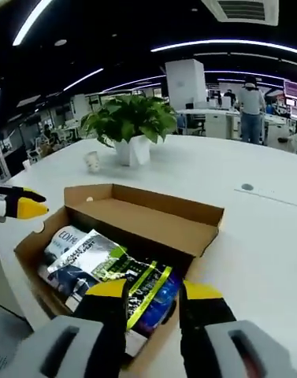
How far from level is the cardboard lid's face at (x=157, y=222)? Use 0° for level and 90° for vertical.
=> 28 degrees
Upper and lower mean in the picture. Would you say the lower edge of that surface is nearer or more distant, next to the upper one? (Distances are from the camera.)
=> Nearer
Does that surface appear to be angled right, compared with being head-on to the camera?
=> Yes
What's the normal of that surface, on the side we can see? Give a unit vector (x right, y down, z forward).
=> (0.13, -0.98, -0.12)
